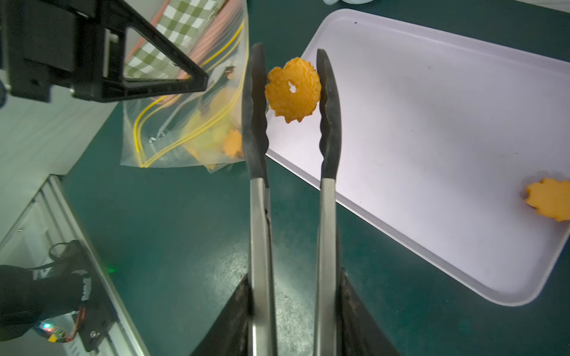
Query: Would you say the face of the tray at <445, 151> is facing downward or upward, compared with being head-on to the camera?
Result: upward
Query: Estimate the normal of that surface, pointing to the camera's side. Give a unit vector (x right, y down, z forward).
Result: [-0.32, -0.24, -0.92]
